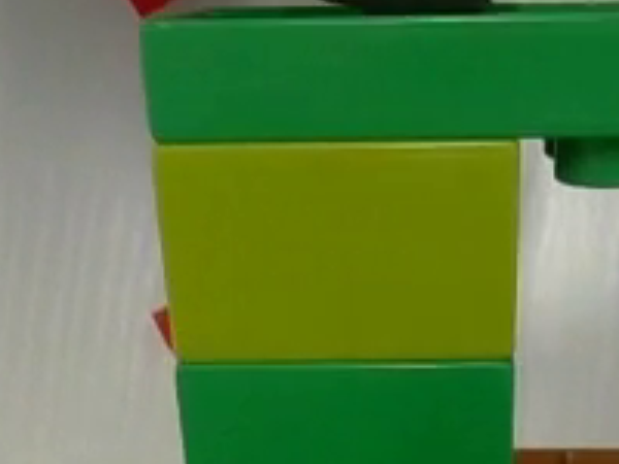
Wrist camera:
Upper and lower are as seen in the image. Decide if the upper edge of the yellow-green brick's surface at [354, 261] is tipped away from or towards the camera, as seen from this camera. towards the camera
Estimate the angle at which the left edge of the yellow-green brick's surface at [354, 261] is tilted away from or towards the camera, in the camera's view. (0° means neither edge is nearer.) away from the camera by 5 deg
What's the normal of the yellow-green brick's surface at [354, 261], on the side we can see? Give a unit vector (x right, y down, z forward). [-0.11, 0.20, -0.97]
